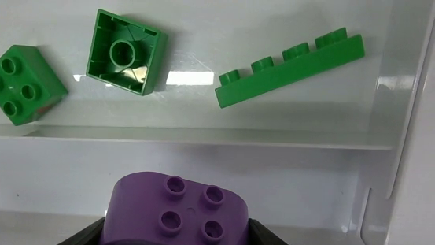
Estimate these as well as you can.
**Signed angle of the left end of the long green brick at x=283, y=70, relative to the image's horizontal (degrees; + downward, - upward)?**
22

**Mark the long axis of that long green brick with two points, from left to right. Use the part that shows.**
x=217, y=97 and x=362, y=38

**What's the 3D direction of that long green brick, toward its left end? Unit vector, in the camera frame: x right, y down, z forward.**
x=-0.93, y=0.35, z=0.09

